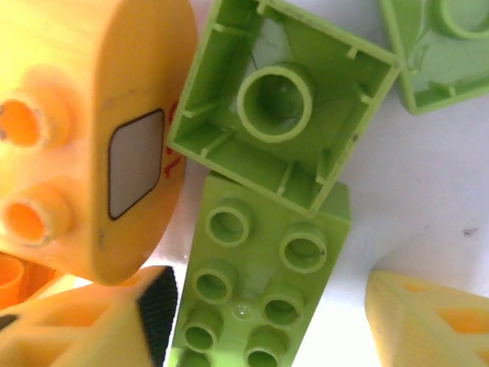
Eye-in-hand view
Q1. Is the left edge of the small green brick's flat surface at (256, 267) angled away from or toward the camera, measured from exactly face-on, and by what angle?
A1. 16 deg away from the camera

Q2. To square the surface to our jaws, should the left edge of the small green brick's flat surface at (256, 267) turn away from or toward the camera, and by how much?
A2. Turn it 11 deg toward the camera

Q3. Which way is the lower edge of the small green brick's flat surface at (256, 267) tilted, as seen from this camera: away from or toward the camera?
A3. Away from the camera

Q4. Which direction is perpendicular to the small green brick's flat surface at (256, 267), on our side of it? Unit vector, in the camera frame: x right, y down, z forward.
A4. [-0.25, 0.40, -0.88]

